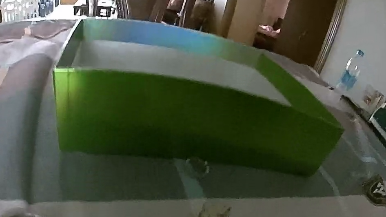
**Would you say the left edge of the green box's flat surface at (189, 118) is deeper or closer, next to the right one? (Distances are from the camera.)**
Closer.

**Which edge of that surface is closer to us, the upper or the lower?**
The upper edge.

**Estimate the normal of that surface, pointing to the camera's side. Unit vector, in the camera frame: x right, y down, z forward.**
x=0.24, y=0.53, z=-0.81

